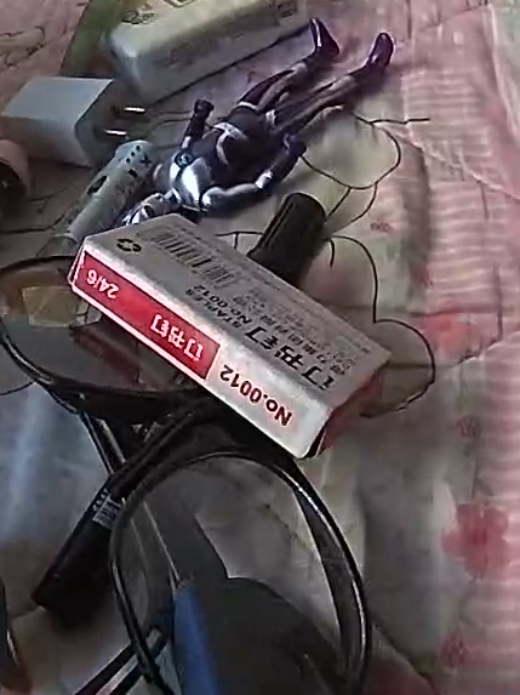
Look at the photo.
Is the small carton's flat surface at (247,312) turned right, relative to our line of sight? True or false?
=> true
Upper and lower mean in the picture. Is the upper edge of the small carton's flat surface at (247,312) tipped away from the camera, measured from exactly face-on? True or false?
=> true
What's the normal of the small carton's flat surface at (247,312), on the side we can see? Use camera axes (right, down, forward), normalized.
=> (0.31, -0.74, -0.59)
